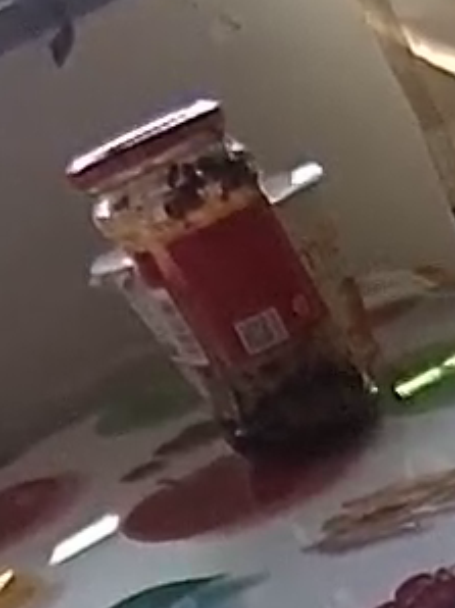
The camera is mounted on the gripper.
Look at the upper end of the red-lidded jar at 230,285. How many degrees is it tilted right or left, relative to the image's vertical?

27° left

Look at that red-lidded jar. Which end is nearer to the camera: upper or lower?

Upper

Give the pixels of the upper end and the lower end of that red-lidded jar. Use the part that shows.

143,125 and 307,452

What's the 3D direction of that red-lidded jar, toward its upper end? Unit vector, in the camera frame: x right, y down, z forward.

[-0.39, -0.91, -0.16]

